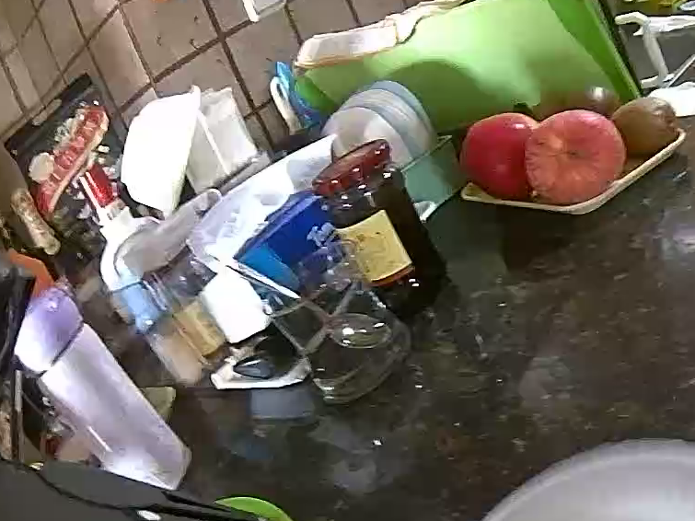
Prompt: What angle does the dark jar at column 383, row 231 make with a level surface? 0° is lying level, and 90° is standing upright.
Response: 86°.

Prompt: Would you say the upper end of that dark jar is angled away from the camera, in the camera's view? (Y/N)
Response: N

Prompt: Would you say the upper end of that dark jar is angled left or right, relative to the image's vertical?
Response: Left.

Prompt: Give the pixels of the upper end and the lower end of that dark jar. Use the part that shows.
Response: column 345, row 153 and column 423, row 308

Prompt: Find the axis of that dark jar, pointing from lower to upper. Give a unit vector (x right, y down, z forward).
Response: (-0.49, -0.83, -0.27)

